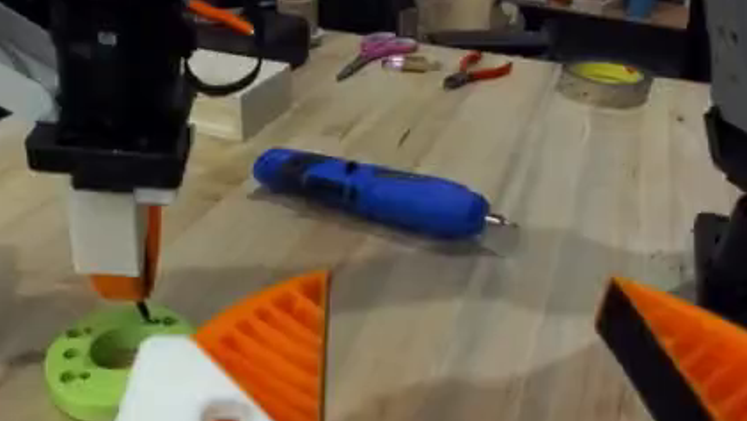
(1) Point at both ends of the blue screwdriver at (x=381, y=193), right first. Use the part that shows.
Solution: (x=511, y=225) and (x=255, y=162)
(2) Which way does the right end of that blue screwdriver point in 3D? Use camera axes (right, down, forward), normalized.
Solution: (0.91, 0.24, -0.35)
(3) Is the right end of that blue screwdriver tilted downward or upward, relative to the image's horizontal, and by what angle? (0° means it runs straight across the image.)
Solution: 14 deg downward
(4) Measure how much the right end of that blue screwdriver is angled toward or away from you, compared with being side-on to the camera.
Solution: 21 deg toward me
